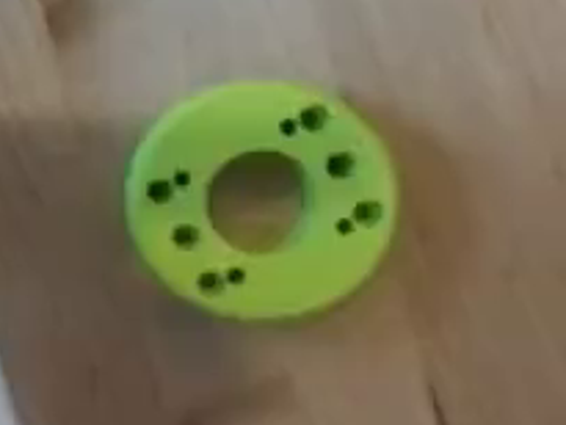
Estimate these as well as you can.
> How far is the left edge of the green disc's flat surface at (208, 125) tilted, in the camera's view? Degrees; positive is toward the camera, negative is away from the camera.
12
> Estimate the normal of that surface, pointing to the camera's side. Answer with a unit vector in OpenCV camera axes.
[0.27, 0.02, -0.96]
